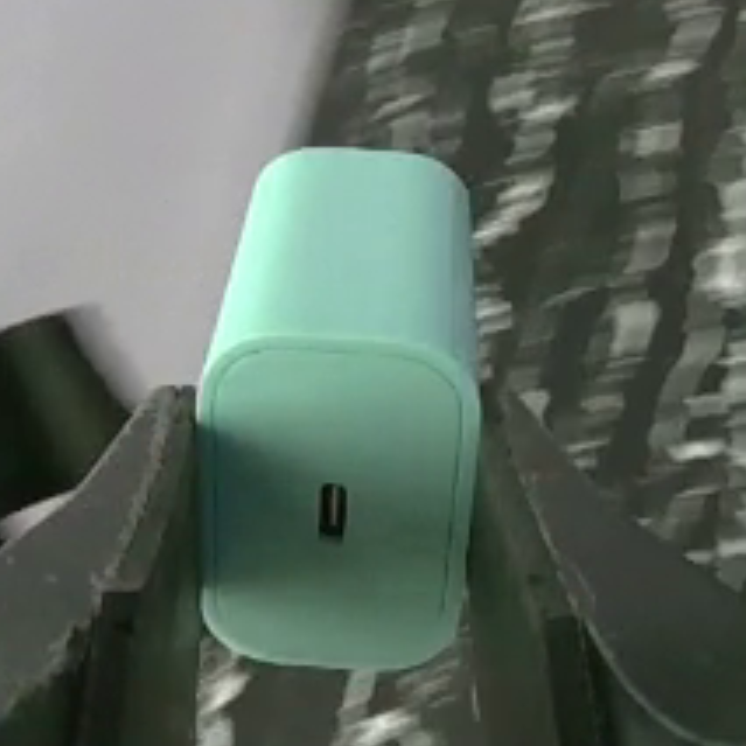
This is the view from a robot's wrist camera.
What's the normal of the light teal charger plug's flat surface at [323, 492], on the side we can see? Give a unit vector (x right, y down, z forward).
[-0.05, 0.49, -0.87]
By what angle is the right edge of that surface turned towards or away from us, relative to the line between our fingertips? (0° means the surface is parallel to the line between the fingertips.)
3° towards us.
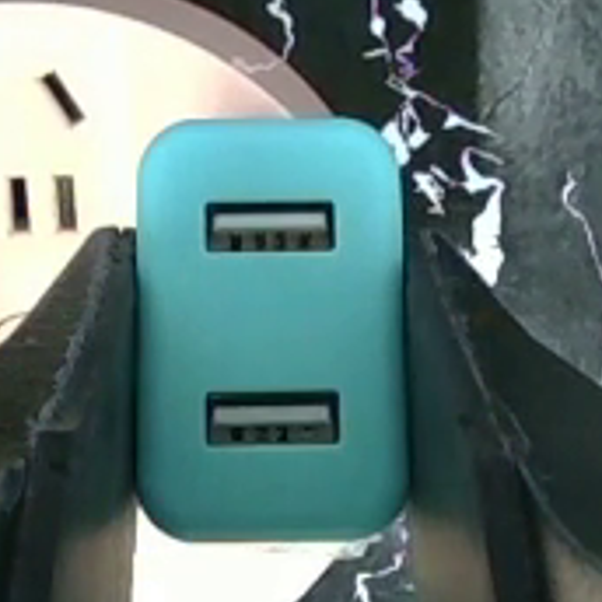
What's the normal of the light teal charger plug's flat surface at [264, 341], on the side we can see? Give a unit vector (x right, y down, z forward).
[-0.01, -0.04, -1.00]
